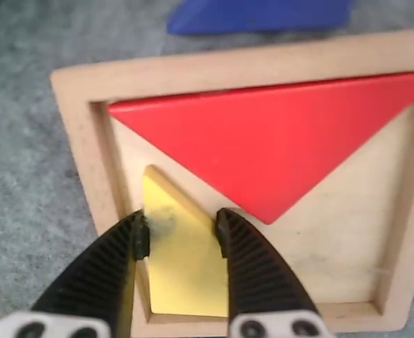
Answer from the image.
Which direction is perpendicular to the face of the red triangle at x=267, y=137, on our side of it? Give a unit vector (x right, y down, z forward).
(0.01, 0.49, -0.87)

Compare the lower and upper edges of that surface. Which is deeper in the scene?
The lower edge

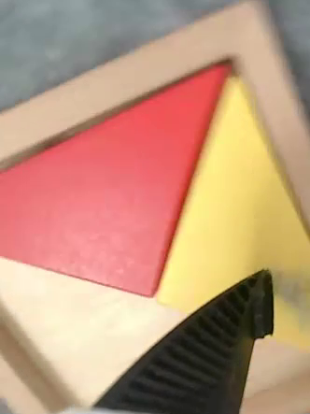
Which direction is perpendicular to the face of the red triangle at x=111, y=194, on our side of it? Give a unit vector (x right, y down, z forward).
(-0.25, 0.30, -0.92)

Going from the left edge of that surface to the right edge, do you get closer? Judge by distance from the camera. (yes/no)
Yes

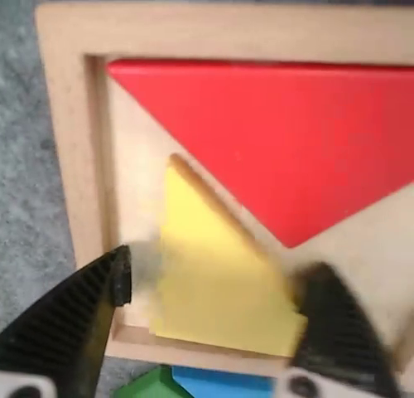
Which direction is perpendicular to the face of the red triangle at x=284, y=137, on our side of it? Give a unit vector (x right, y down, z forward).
(-0.01, 0.55, -0.84)

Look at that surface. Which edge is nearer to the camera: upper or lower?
The upper edge

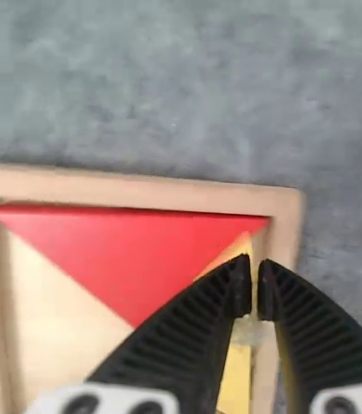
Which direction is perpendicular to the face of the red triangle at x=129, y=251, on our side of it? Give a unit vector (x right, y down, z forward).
(-0.05, 0.30, -0.95)

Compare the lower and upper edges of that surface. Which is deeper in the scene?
The lower edge

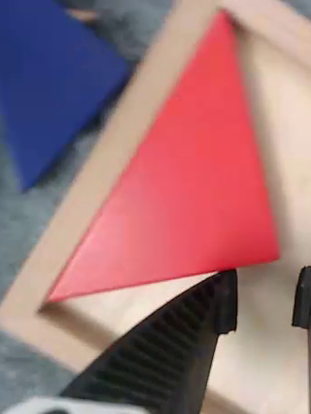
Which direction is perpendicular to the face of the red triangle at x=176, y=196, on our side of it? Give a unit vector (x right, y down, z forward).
(-0.27, 0.11, -0.96)

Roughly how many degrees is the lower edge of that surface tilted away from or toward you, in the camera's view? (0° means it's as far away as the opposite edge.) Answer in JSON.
{"direction": "away", "degrees": 5}

